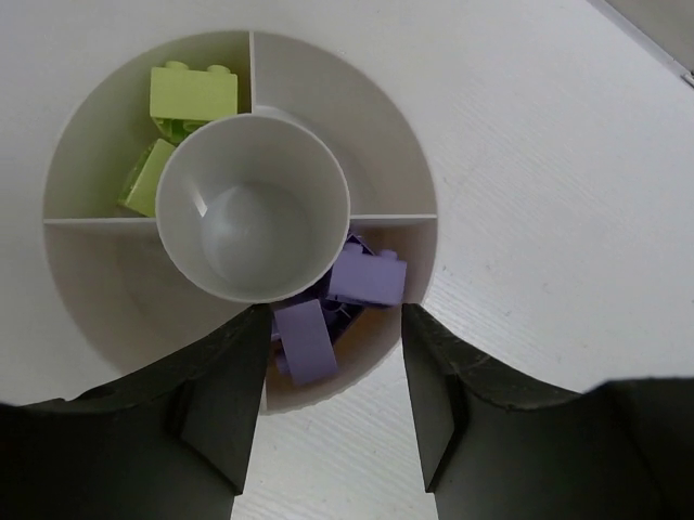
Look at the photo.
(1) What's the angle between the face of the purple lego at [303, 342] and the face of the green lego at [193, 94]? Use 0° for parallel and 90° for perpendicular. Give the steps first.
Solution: Normal (right, down, forward): [0.23, -0.05, -0.97]
Other normal: [0.20, -0.07, -0.98]
Result: 2°
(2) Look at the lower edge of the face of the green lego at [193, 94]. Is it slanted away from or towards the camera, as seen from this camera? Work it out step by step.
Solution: Normal (right, down, forward): [0.20, -0.07, -0.98]
Result: Towards the camera
